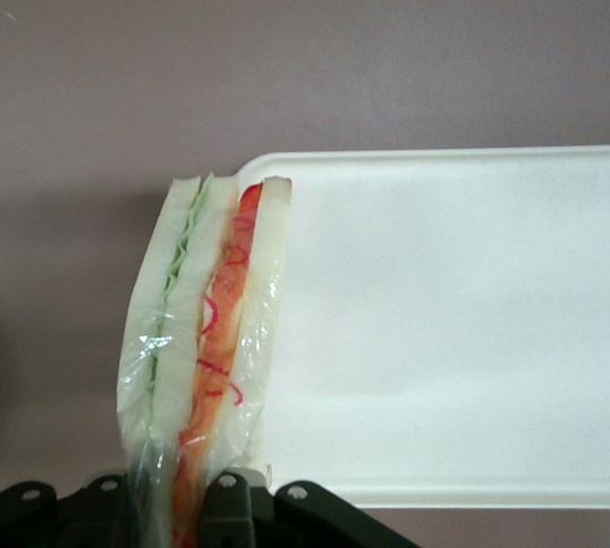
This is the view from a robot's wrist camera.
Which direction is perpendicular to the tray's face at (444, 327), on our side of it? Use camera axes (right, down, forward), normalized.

[0.11, 0.24, -0.96]

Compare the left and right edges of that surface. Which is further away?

Right

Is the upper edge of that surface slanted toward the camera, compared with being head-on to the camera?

Yes

